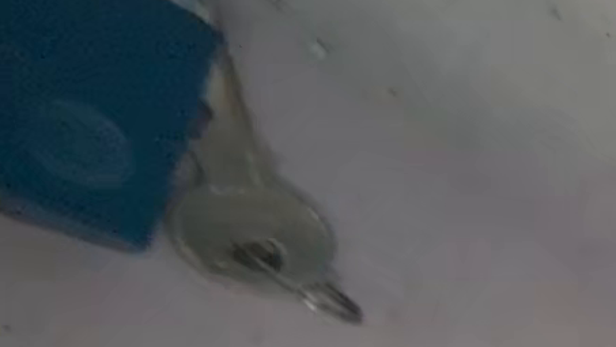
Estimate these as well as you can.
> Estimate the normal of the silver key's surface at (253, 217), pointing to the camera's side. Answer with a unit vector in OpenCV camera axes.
[0.33, -0.17, -0.93]
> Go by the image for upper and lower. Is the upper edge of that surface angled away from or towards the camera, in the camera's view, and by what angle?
9° away
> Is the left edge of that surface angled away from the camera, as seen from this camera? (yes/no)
no
